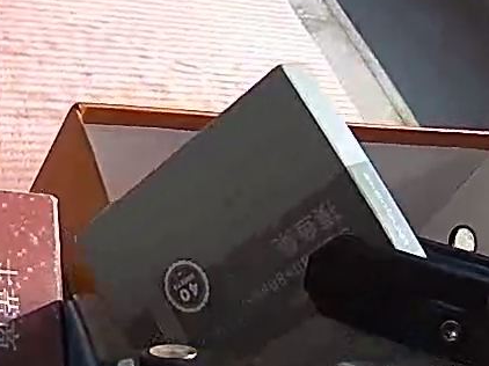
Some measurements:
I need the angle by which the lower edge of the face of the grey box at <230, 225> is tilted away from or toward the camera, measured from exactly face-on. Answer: 3° away from the camera
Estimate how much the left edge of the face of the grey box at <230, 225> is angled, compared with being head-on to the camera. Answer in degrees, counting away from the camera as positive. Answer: 31
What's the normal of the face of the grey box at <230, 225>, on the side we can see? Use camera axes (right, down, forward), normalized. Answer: [-0.49, 0.01, -0.87]
